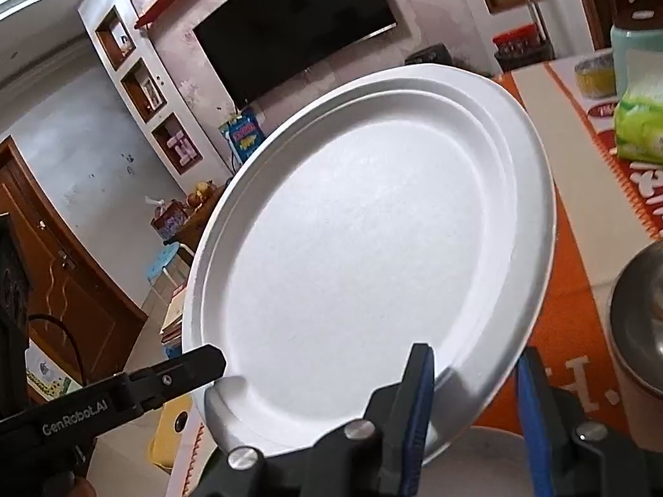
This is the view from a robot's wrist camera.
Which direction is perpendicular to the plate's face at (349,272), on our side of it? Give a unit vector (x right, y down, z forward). x=-0.64, y=-0.41, z=-0.64
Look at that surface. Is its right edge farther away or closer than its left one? Closer.
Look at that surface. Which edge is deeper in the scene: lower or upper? The upper edge.
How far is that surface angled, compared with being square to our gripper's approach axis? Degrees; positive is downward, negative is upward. -40
